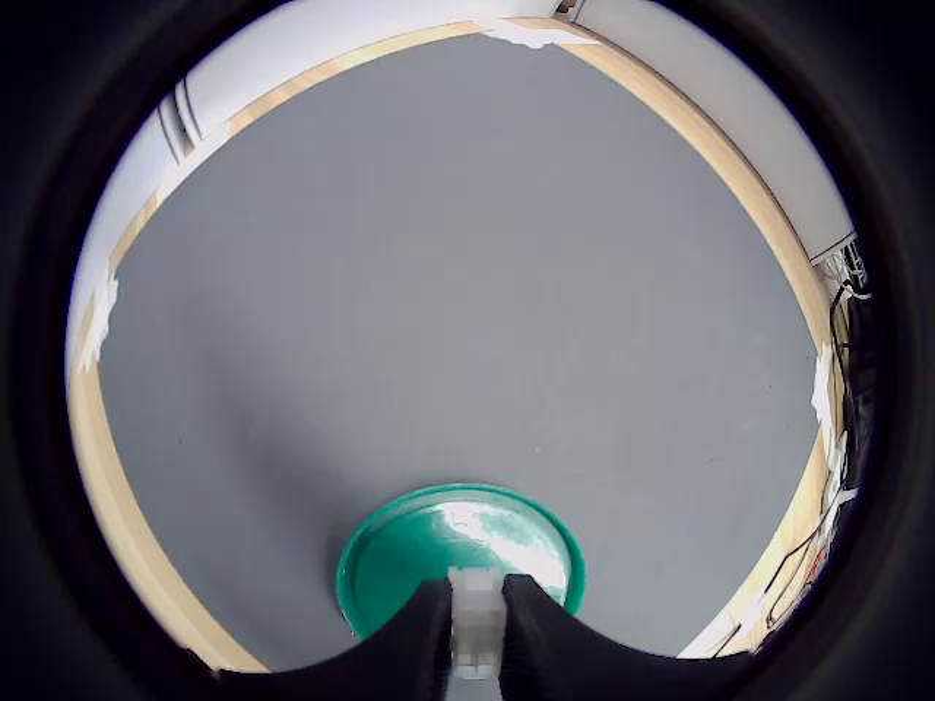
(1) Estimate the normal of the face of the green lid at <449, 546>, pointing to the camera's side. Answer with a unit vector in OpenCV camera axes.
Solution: [0.09, -0.17, -0.98]
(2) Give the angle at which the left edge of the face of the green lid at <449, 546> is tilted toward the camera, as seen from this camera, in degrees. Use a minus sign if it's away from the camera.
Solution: 3
